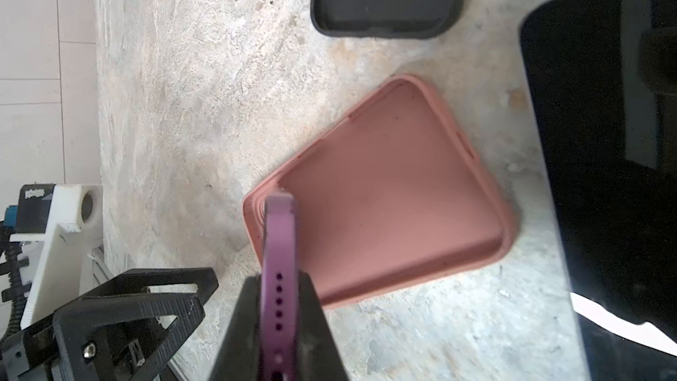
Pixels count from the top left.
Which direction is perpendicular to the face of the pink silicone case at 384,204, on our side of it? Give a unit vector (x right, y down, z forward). (-0.61, 0.19, -0.77)
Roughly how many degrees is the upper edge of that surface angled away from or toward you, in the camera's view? 15 degrees toward.
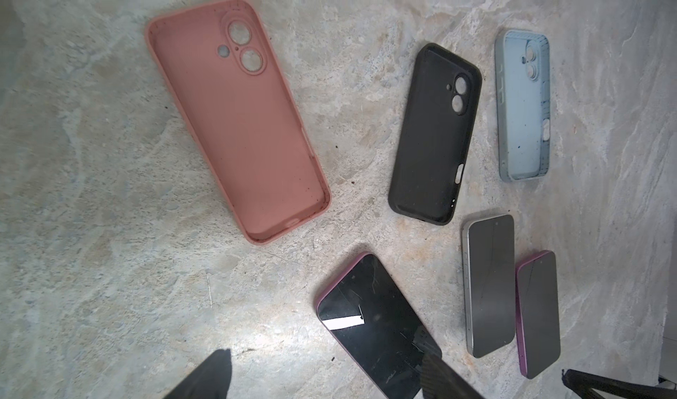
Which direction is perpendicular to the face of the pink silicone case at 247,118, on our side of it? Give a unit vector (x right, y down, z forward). (0.38, -0.03, -0.92)
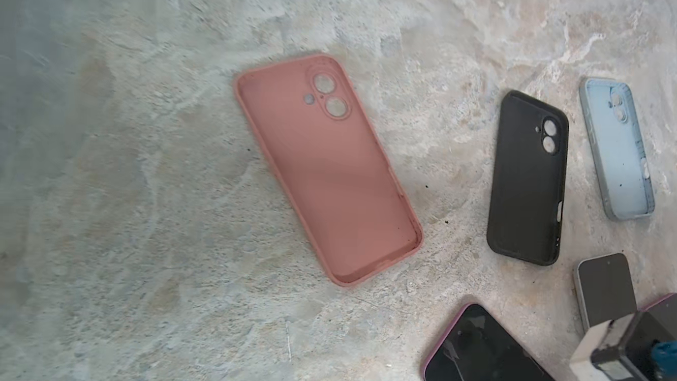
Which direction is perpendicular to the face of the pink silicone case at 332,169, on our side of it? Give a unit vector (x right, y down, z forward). (0.10, -0.31, -0.95)
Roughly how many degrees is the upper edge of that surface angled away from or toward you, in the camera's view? 21 degrees away.
